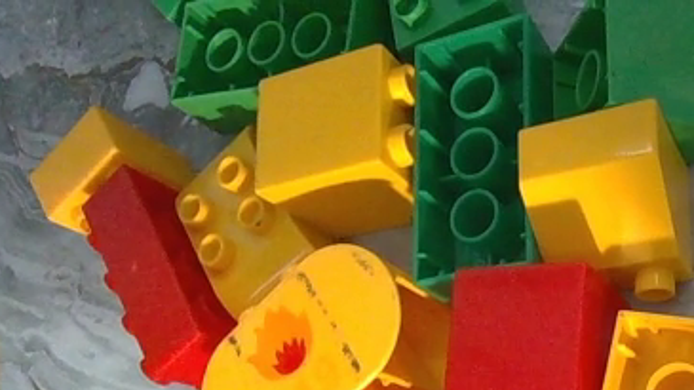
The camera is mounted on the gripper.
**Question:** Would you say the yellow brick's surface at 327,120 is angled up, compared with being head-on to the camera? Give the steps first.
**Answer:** Normal (right, down, forward): [-0.59, -0.37, -0.71]
Result: Yes

